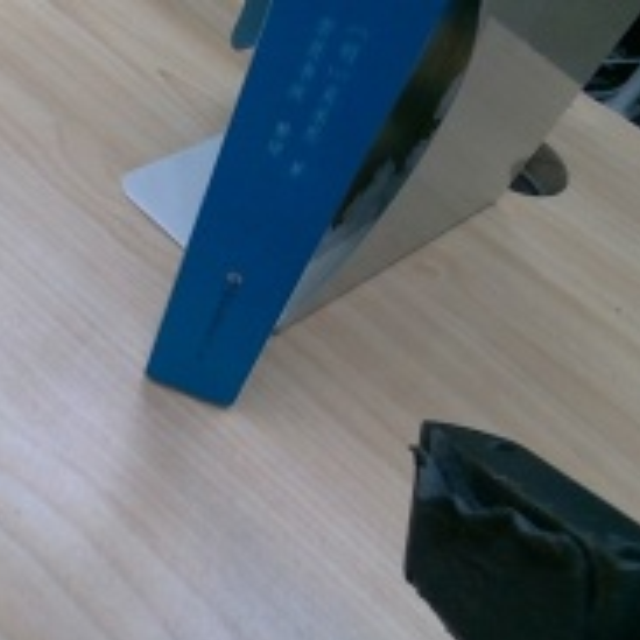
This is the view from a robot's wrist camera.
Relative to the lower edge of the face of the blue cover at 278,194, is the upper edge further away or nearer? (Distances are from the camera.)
Nearer.

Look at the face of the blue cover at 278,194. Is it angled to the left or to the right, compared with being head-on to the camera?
To the left.

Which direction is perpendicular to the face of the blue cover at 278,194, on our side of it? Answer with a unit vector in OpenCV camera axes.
[-0.17, 0.67, -0.72]

